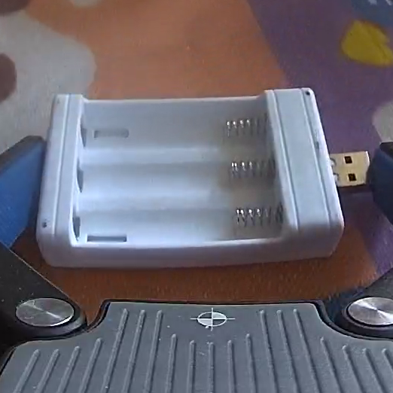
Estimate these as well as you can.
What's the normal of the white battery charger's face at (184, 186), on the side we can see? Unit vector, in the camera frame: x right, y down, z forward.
[0.00, -0.39, -0.92]

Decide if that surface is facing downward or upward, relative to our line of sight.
up

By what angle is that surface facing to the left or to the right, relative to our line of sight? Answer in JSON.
{"direction": "left", "degrees": 1}

